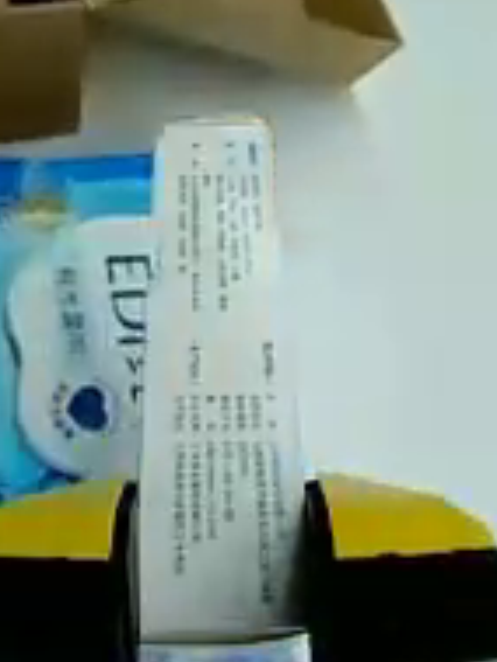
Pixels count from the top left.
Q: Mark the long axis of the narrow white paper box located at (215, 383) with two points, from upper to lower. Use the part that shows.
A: (211, 121) and (220, 643)
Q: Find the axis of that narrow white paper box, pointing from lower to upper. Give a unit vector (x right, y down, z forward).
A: [-0.04, -0.87, 0.49]
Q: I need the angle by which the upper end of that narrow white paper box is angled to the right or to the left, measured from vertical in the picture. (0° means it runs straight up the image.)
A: 1 deg to the left
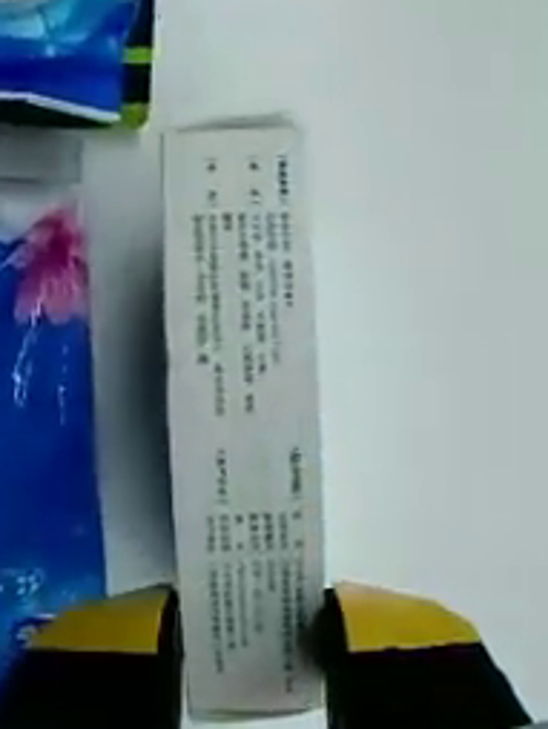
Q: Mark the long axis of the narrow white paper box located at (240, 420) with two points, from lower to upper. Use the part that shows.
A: (254, 718) and (229, 120)
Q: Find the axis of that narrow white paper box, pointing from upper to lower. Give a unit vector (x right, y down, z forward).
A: [0.04, 1.00, -0.02]
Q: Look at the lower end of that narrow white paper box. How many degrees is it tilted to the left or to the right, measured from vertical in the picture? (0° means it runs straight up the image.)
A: 2 deg to the right
